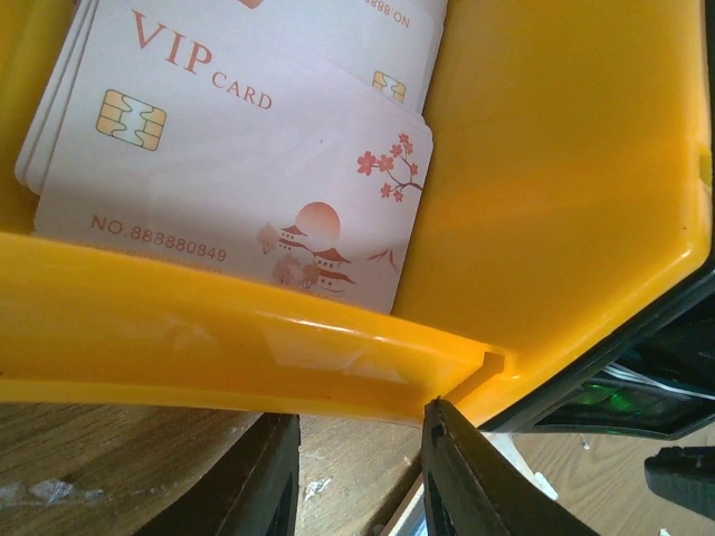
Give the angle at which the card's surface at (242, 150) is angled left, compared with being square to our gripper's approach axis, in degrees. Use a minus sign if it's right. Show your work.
Normal (right, down, forward): x=0.51, y=0.02, z=-0.86
Fingers: x=0.00, y=-0.42, z=0.91
Result: -33

